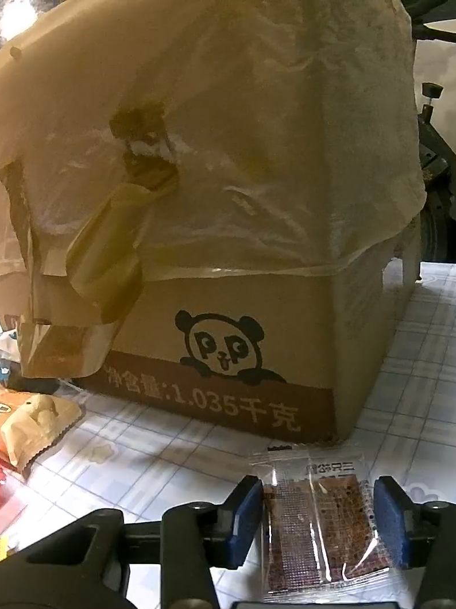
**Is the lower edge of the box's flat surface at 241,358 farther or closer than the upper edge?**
farther

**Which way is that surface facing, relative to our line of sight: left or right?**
left

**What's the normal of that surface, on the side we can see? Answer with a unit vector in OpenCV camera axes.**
(-0.53, 0.43, -0.73)

